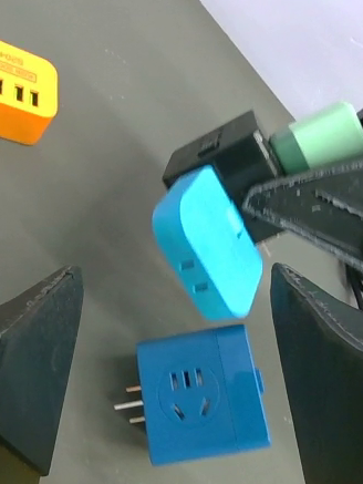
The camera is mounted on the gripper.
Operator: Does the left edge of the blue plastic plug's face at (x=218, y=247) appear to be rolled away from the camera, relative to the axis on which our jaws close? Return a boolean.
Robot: False
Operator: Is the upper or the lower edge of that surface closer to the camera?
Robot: Lower
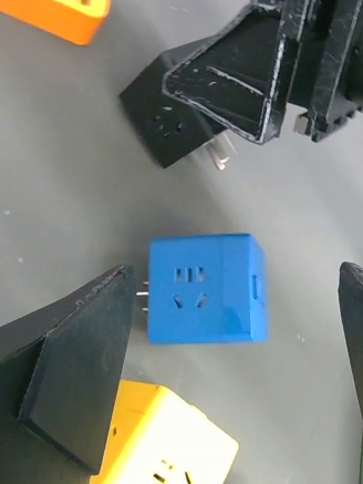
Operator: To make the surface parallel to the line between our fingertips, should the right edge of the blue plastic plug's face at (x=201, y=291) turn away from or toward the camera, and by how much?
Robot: Turn it away from the camera by 11 degrees
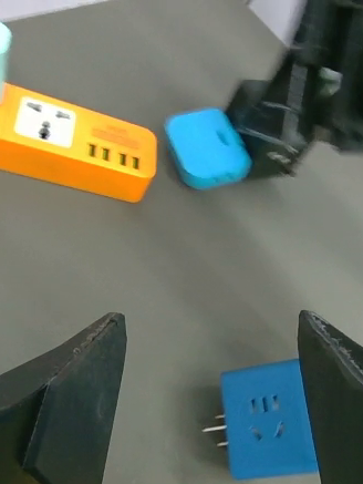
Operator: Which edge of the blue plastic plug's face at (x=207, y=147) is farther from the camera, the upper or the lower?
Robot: Upper
